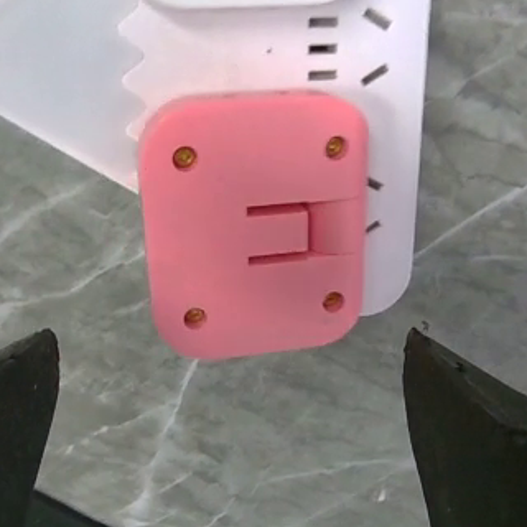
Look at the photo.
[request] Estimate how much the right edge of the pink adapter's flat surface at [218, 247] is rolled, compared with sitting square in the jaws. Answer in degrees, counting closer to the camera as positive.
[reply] -10
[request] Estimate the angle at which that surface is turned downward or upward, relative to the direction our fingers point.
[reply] Upward by 29 degrees.
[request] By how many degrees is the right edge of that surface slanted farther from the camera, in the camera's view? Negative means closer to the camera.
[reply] 7
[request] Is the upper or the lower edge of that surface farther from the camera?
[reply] The lower edge.
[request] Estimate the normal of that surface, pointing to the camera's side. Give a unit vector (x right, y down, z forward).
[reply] [0.18, 0.35, -0.92]
